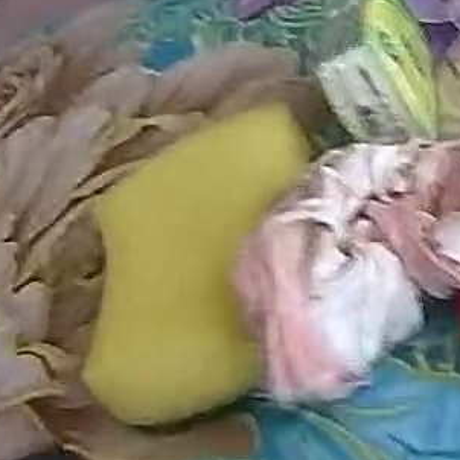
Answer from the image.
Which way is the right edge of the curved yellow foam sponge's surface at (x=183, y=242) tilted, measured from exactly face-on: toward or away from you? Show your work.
Normal (right, down, forward): [-0.50, -0.66, -0.57]
Result: toward
